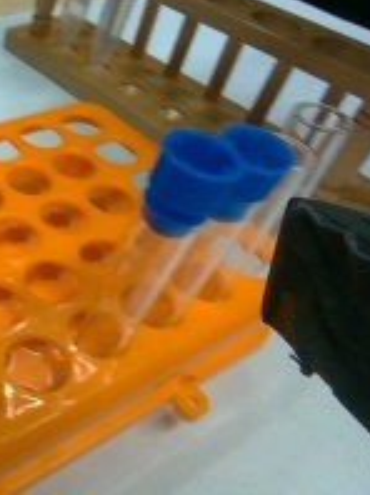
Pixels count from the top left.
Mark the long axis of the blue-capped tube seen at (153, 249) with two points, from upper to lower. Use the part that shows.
(214, 136) and (94, 357)
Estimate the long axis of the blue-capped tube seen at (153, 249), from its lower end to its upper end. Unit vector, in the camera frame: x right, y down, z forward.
[0.34, -0.60, -0.72]
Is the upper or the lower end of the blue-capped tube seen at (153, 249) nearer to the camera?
Upper
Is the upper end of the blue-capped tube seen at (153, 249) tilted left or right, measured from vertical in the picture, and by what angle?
Right by 28 degrees
